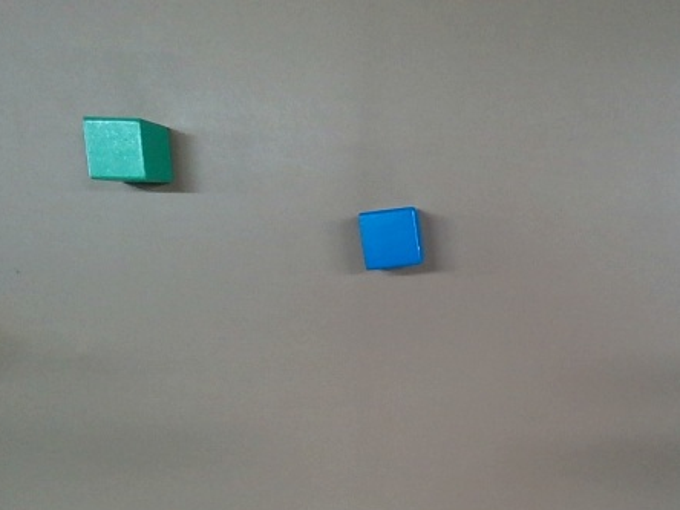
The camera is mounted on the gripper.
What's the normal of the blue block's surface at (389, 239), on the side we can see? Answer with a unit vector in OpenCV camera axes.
[-0.20, 0.03, -0.98]
